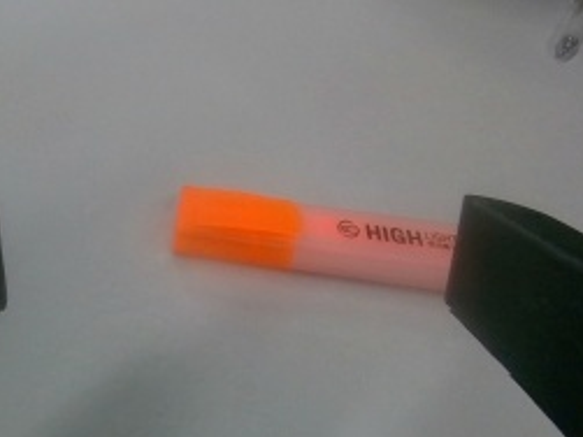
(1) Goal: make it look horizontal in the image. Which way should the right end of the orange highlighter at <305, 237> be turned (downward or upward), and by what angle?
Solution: Turn it upward by 9°.
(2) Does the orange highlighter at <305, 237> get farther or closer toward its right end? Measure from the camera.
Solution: Farther.
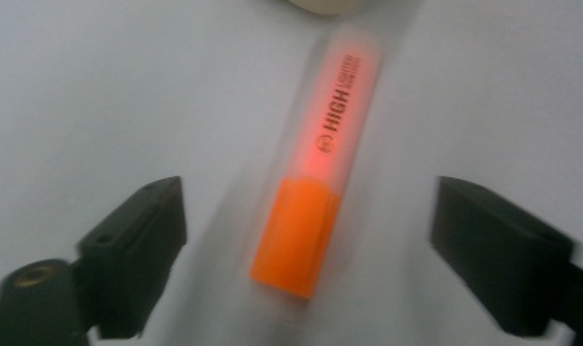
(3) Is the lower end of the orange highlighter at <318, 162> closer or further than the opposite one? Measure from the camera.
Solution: Closer.
